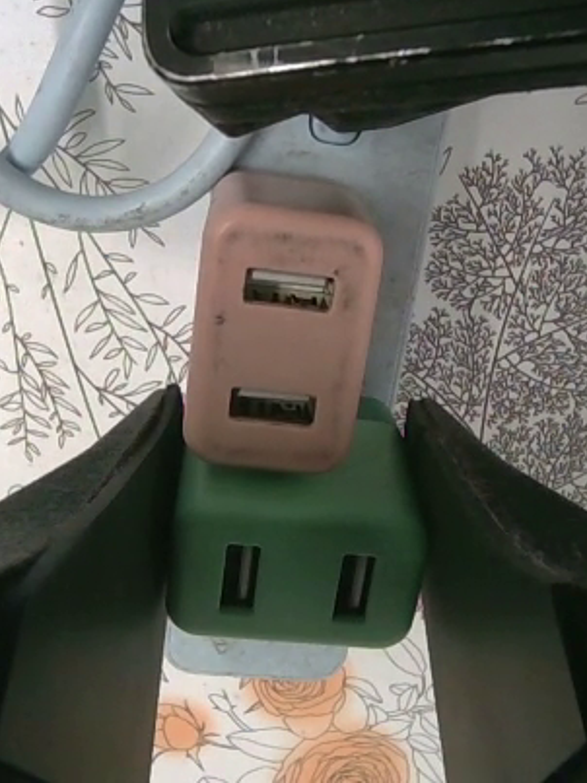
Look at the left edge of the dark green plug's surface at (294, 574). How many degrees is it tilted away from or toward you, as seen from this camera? toward by 2 deg
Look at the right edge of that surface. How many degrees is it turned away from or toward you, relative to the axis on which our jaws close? away by 3 deg
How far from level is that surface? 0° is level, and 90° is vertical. 1 deg
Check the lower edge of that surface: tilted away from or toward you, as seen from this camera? away
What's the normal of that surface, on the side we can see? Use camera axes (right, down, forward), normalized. (0.03, 0.39, -0.92)
